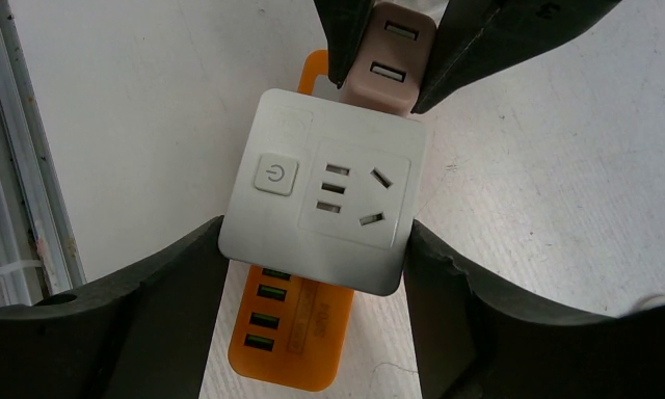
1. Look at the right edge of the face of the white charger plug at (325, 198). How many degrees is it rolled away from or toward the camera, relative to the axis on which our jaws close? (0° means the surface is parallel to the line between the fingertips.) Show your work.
Normal (right, down, forward): (0.03, -0.16, -0.99)
Line between the fingertips: (1.00, 0.01, 0.00)
Result: 1° away
